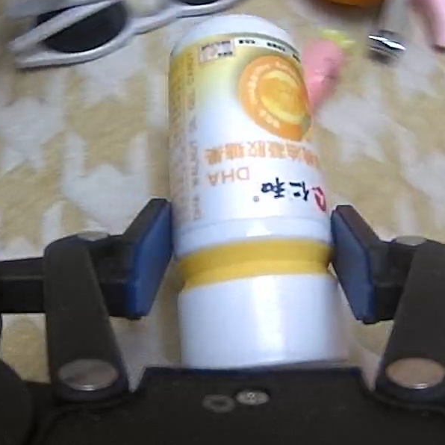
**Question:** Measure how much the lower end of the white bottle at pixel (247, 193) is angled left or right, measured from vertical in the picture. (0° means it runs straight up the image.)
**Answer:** 5° right

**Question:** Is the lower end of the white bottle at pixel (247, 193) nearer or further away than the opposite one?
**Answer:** nearer

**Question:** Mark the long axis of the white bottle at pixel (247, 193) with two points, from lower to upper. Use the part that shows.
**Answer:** (262, 371) and (233, 14)

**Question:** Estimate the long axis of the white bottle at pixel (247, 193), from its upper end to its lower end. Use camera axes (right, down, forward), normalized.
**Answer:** (0.06, 0.95, -0.31)

